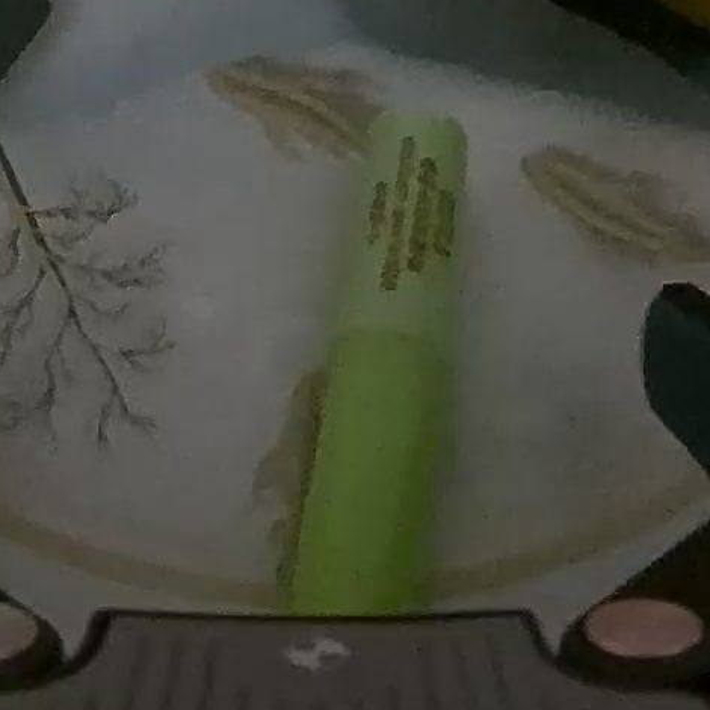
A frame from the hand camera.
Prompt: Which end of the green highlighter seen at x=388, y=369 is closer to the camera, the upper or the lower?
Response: the lower end

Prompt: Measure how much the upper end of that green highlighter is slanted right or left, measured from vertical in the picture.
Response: right by 7°

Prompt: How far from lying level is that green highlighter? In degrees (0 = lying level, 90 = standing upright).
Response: 2°

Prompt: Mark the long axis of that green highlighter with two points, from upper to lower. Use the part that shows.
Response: x=419, y=112 and x=354, y=623

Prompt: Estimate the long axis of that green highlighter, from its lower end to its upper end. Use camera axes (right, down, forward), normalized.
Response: (0.13, -0.92, 0.38)

